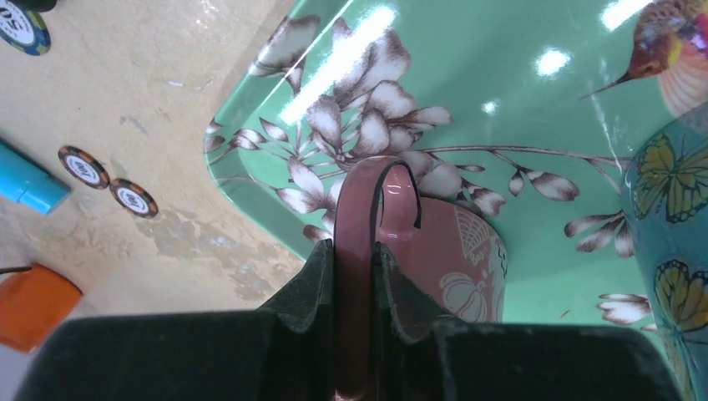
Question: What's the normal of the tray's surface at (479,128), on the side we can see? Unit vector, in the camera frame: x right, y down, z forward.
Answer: x=-0.30, y=0.67, z=-0.68

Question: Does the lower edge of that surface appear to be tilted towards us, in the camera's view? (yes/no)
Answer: No.

